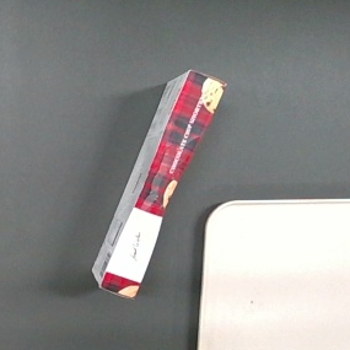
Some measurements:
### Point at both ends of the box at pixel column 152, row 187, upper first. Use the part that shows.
column 198, row 72 and column 109, row 291

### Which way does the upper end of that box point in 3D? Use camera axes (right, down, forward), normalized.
[0.35, -0.93, 0.10]

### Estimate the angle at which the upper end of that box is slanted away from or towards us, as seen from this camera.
4 deg away from us

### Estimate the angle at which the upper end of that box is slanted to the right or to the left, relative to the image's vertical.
22 deg to the right

